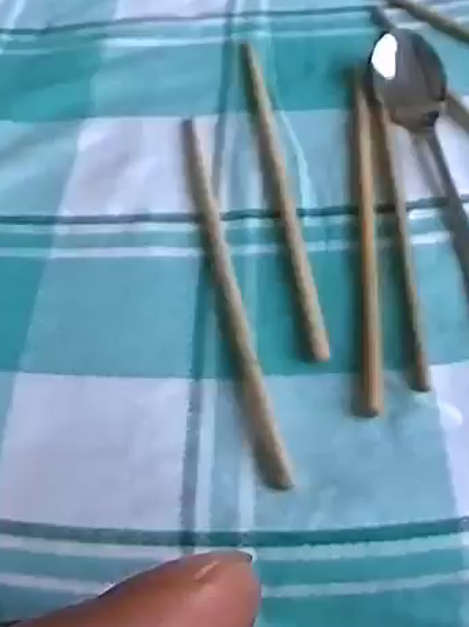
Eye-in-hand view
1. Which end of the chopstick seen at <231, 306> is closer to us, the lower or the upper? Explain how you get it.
Ends: upper <187, 118>; lower <283, 490>
Axis, lower to upper (right, down, forward): x=-0.18, y=-0.79, z=0.59
Result: lower
